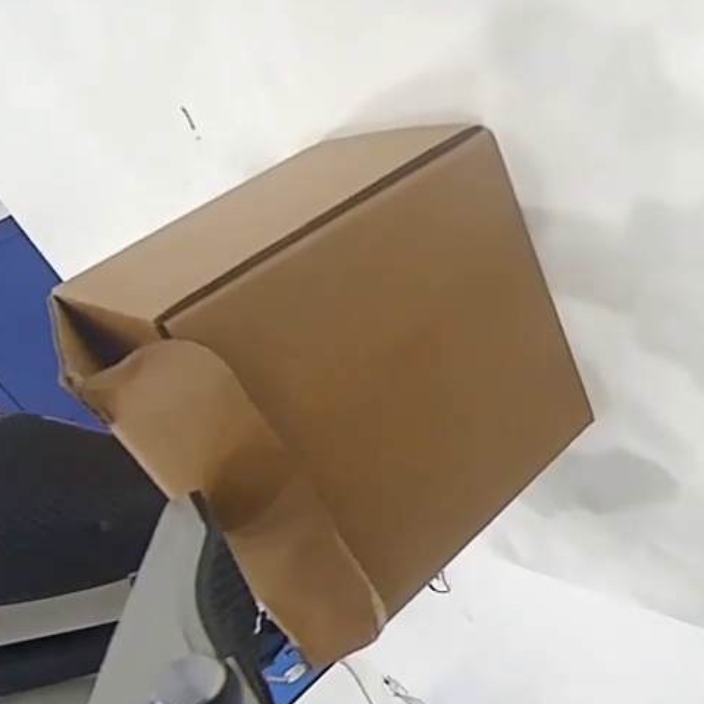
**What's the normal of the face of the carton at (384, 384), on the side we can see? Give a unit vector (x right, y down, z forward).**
x=0.45, y=0.08, z=-0.89

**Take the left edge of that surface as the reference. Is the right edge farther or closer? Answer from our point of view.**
Farther.

